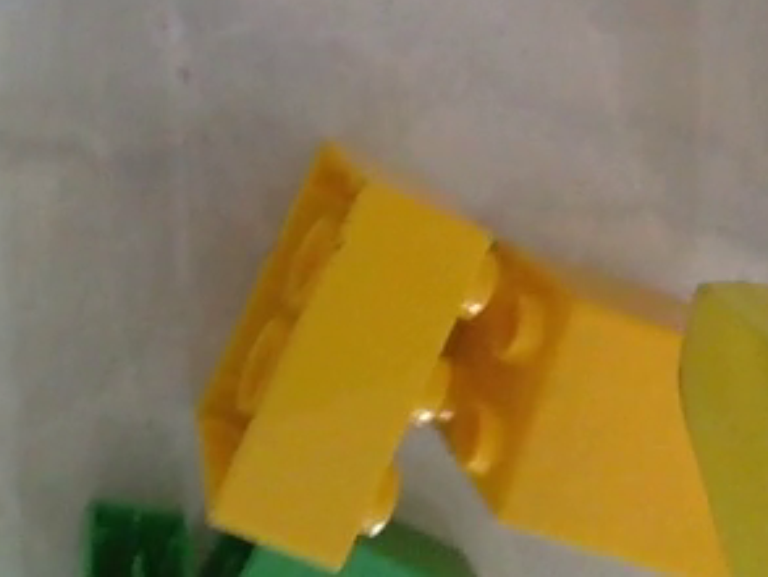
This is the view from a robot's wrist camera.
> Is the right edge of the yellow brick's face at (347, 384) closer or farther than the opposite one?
Farther.
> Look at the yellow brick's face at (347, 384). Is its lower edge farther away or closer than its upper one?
Farther away.
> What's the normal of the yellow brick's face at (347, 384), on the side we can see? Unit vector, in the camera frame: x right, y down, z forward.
[0.23, 0.29, -0.93]
